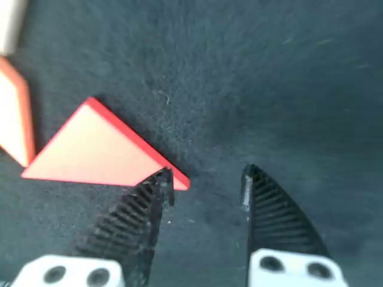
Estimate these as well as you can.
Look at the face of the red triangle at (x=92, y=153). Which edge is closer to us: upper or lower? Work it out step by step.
Normal (right, down, forward): x=-0.07, y=0.54, z=-0.84
Result: Upper
